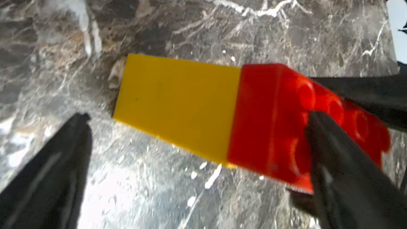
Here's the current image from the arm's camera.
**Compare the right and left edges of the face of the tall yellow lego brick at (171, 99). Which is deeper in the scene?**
Left

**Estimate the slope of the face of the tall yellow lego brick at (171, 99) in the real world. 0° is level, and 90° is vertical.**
89°

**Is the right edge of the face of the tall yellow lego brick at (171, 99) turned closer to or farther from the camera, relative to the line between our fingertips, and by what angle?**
43° closer

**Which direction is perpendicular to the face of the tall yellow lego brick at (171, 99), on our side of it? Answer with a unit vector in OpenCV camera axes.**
(-0.66, -0.11, -0.74)

